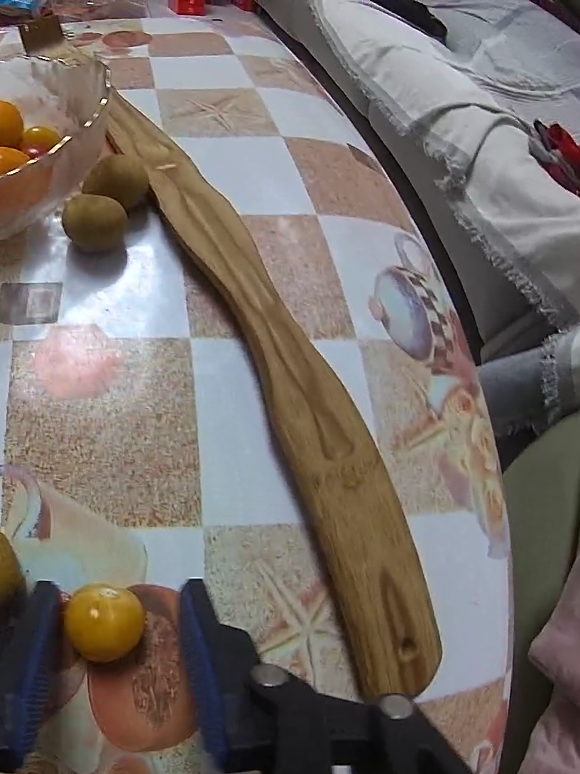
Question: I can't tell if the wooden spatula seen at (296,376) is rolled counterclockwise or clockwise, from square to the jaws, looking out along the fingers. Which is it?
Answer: Counterclockwise.

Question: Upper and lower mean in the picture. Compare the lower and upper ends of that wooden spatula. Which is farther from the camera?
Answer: The upper end.

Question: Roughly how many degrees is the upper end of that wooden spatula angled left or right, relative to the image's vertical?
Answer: Left by 26°.

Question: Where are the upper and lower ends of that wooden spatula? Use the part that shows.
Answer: (107,94) and (407,698)

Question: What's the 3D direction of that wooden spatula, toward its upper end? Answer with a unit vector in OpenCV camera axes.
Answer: (-0.42, -0.87, 0.27)

